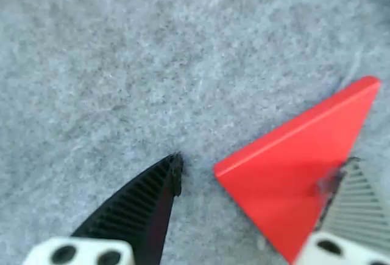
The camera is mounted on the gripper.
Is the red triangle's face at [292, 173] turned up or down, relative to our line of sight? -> down
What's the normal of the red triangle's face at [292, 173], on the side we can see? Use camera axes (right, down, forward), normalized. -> [0.04, 0.46, -0.89]
